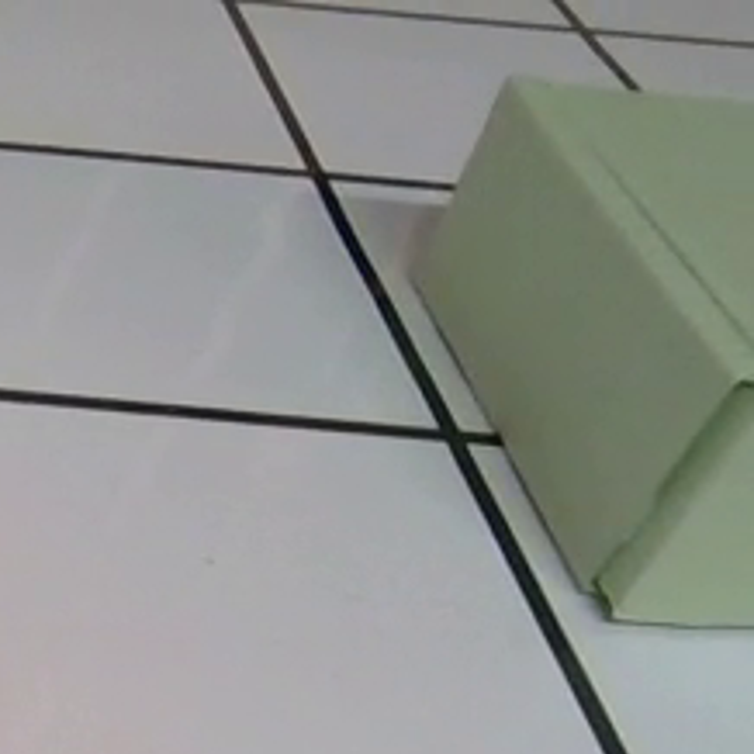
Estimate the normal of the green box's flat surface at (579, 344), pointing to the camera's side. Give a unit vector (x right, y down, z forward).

(-0.90, -0.13, -0.42)

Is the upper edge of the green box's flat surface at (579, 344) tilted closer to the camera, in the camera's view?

no

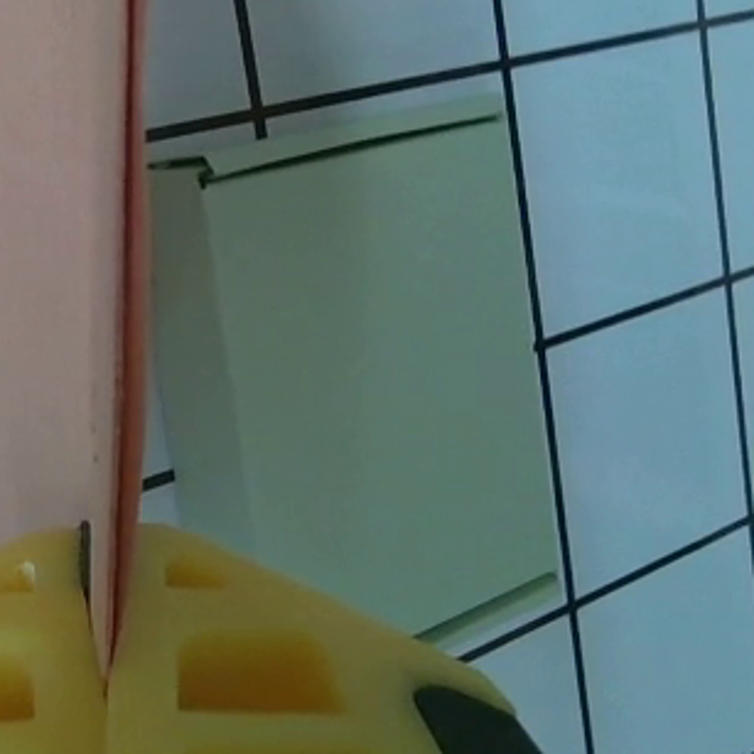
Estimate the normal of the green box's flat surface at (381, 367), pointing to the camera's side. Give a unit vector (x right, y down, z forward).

(0.62, 0.17, -0.76)

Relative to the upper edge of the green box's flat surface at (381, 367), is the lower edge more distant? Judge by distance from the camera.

yes

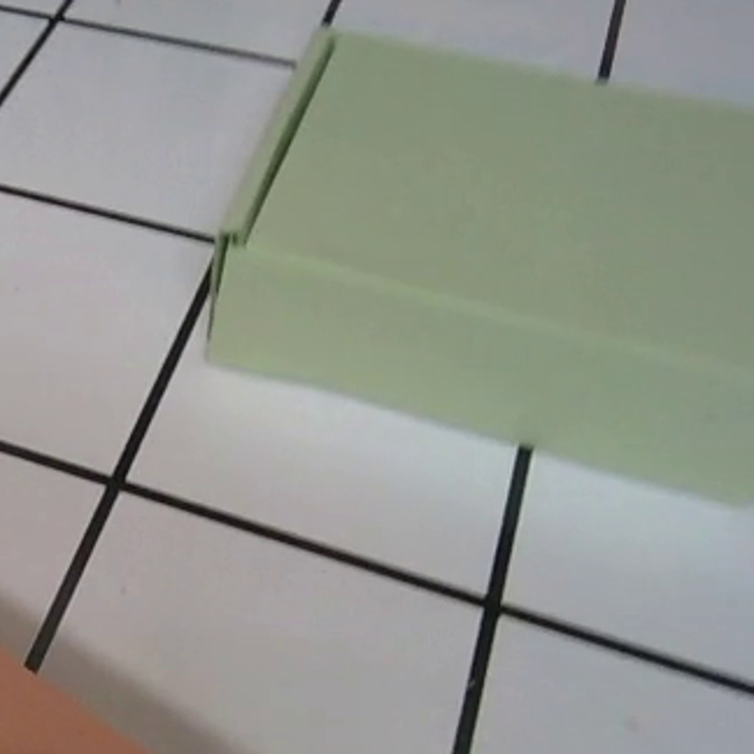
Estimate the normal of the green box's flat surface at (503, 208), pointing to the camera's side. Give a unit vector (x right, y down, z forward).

(0.24, -0.64, -0.73)

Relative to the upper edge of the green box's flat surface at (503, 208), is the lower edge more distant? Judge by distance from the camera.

no

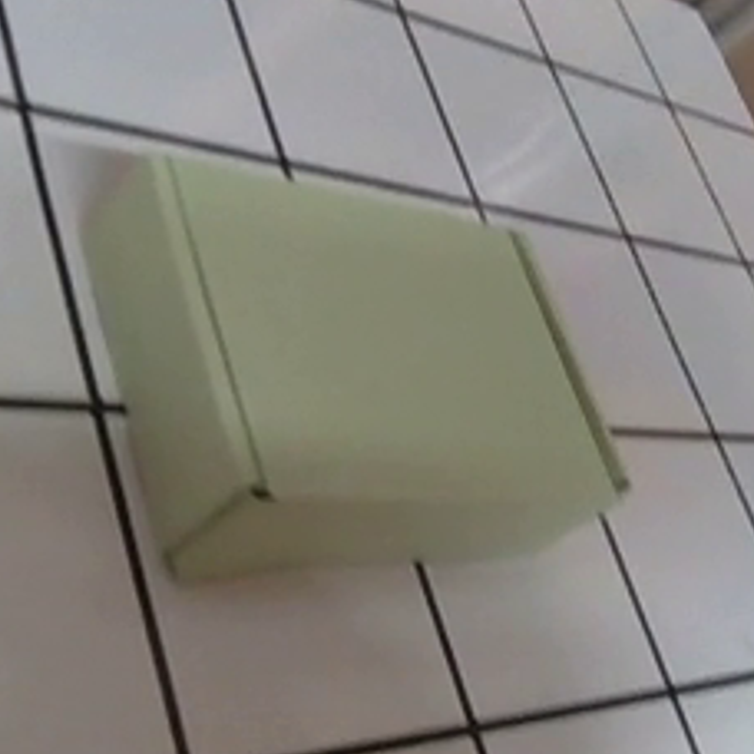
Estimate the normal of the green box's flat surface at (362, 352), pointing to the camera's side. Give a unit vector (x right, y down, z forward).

(0.62, -0.49, -0.61)

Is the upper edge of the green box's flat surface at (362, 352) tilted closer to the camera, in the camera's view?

no

